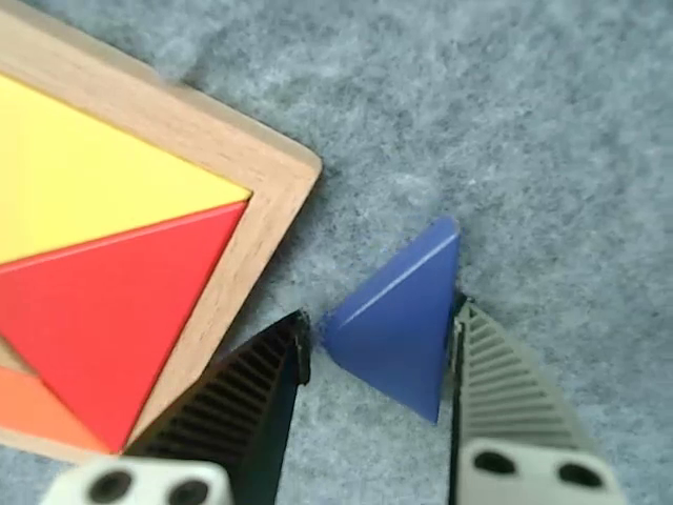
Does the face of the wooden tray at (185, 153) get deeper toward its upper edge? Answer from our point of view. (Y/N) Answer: N
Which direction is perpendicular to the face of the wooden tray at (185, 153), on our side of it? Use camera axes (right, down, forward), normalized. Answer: x=0.02, y=0.55, z=-0.84
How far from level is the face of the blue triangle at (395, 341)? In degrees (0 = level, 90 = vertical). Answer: 2°.
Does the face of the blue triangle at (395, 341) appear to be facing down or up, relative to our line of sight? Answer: Down.
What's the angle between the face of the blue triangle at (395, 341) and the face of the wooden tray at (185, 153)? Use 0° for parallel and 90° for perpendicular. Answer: 1°.
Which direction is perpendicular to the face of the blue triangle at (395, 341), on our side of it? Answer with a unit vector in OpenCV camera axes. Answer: x=0.00, y=0.54, z=-0.84
